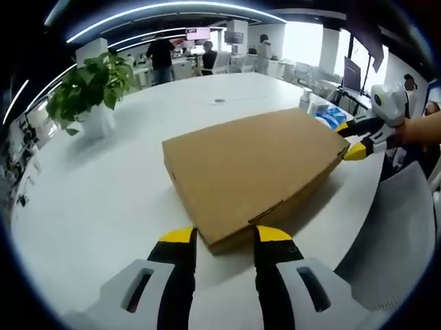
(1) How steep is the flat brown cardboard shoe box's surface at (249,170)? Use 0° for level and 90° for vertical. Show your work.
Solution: Normal (right, down, forward): [0.00, -0.68, -0.73]
Up: [-0.01, -0.70, -0.71]
Result: 2°
